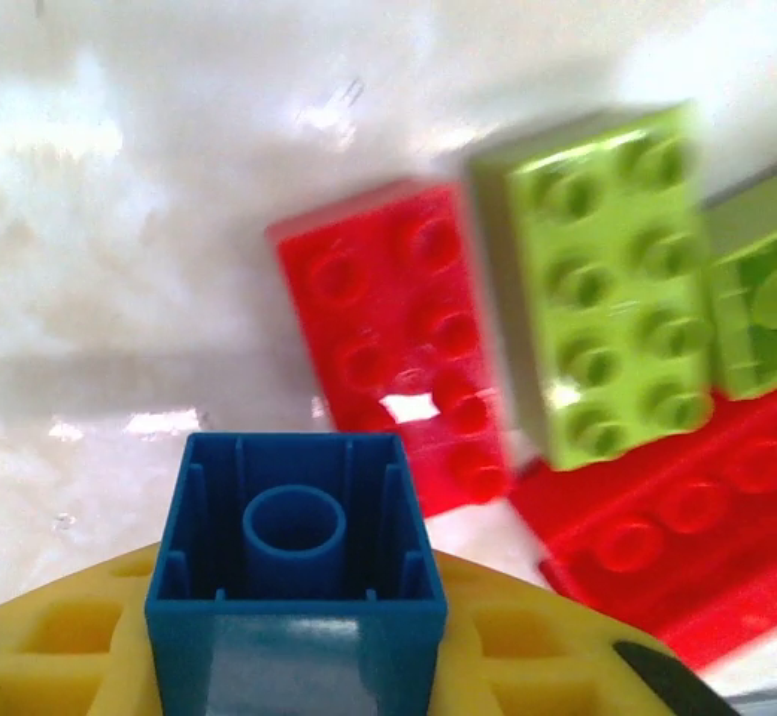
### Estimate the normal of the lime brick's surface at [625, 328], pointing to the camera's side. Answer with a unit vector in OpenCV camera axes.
(0.25, 0.36, -0.90)

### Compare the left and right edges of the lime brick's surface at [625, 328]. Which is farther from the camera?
Right.

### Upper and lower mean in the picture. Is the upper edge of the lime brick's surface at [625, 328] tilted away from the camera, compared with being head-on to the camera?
Nope.

